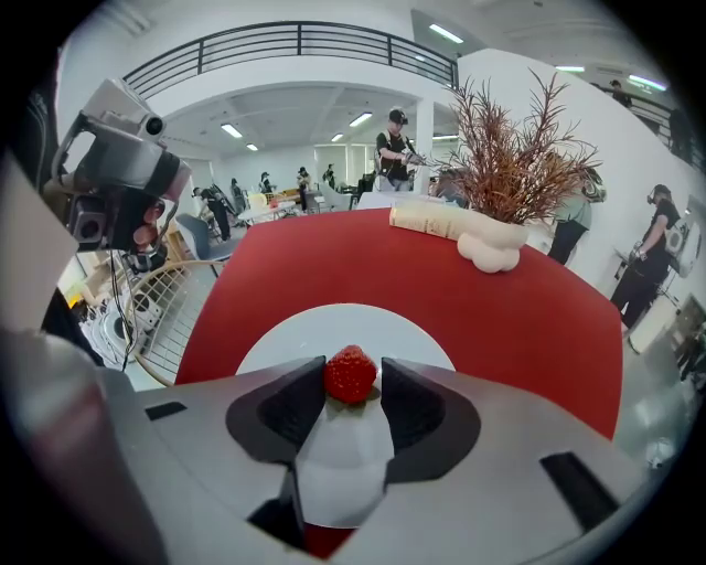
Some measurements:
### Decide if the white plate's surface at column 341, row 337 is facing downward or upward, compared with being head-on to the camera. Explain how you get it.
Normal (right, down, forward): [0.00, -0.80, -0.60]
Result: Upward.

